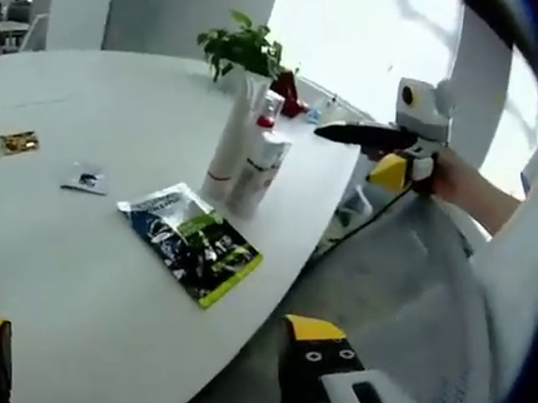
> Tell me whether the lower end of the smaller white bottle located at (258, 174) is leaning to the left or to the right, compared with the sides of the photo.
To the left
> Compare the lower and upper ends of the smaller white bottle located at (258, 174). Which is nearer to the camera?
The upper end
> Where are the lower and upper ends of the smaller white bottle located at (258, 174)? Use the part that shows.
(236, 215) and (277, 132)
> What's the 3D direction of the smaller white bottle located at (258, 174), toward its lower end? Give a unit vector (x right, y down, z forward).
(-0.47, 0.79, 0.39)
